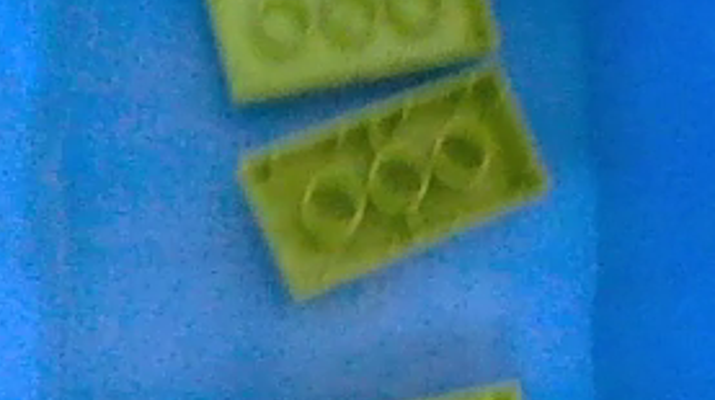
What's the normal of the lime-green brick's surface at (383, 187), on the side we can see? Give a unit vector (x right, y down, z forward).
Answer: x=0.16, y=-0.19, z=-0.97
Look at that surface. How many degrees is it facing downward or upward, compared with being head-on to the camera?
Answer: up by 12 degrees
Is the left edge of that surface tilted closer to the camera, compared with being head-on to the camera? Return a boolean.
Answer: true
